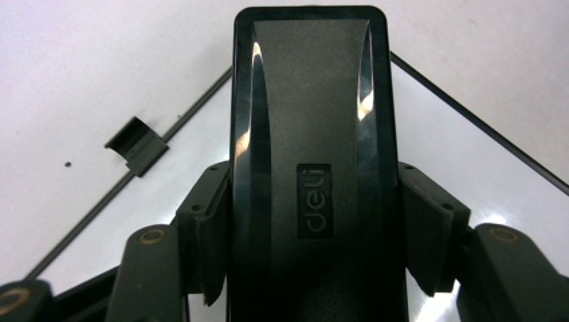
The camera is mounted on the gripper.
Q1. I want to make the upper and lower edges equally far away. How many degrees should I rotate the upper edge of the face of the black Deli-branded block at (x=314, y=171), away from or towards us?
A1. turn it 6 degrees towards us

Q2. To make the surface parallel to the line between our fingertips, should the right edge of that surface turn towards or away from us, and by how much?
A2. turn it 2 degrees away from us

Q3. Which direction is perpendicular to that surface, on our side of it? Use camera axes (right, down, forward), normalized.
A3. [-0.03, -0.13, -0.99]

